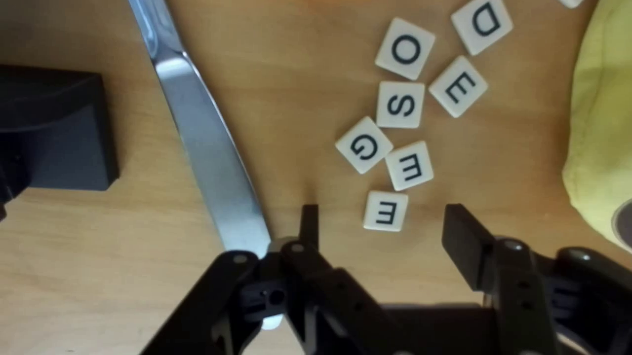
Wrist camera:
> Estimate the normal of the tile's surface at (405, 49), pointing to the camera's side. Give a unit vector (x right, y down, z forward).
(0.07, 0.33, -0.94)
